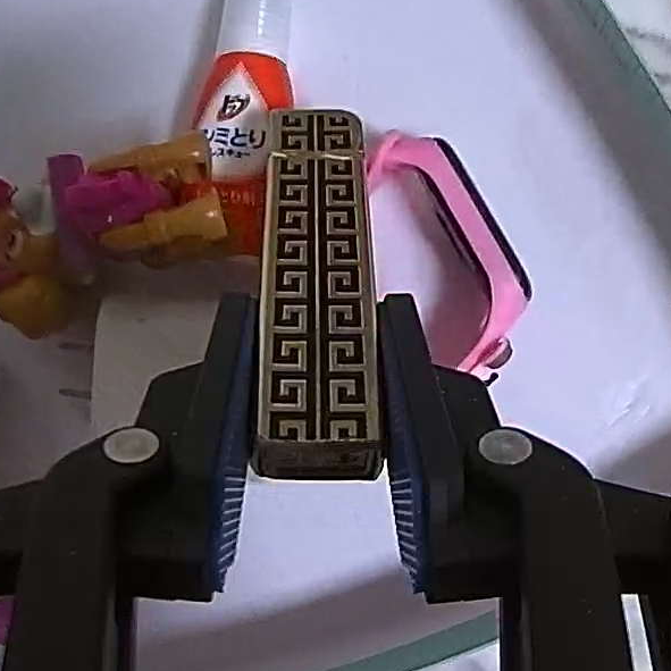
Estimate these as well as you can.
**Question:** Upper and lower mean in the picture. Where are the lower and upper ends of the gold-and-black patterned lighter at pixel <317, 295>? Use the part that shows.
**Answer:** <320, 479> and <313, 110>

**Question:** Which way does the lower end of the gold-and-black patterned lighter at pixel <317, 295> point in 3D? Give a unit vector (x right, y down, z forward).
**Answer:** (0.03, 0.86, -0.51)

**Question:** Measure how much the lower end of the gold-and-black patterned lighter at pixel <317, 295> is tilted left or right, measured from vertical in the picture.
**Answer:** right by 1°

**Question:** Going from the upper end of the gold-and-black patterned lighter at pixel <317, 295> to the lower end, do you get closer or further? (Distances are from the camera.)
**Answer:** closer

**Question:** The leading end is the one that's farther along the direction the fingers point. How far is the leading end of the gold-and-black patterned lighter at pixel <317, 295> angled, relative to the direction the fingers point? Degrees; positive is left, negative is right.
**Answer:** 0

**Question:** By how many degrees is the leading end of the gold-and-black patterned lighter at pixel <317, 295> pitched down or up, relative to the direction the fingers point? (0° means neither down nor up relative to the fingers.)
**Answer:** up by 28°

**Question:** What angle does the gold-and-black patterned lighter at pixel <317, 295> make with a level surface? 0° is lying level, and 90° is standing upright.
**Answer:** 29°

